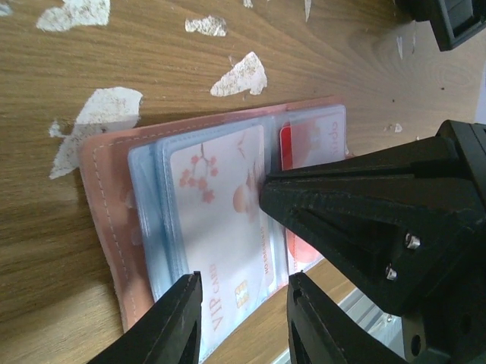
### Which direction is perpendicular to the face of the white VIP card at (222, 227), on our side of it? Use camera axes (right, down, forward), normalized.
x=0.75, y=0.13, z=-0.64

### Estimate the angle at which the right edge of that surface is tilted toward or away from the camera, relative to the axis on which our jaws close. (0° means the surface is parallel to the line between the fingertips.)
49 degrees away

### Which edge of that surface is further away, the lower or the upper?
lower

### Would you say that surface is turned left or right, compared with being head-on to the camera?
right

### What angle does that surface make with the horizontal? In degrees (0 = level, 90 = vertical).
5 degrees

